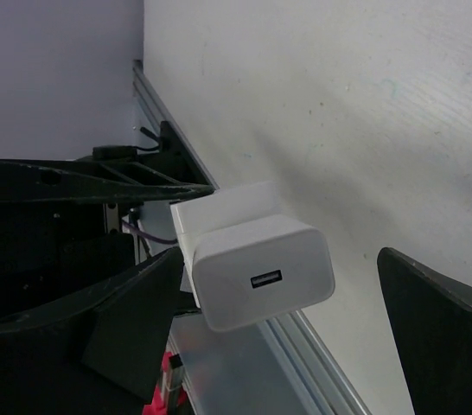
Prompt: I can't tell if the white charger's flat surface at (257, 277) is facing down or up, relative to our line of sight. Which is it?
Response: Down.

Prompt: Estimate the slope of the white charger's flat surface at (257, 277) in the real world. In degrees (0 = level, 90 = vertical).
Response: 67°.

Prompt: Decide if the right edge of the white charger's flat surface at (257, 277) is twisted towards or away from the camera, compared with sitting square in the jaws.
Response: Away.

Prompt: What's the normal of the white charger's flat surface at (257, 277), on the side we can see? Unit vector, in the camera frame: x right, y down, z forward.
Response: (0.07, 0.12, -0.99)

